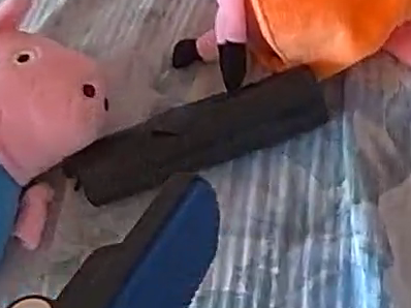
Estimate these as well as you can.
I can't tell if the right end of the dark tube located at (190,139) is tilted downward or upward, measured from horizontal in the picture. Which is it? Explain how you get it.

Ends: right (335,85); left (46,192)
Result: up

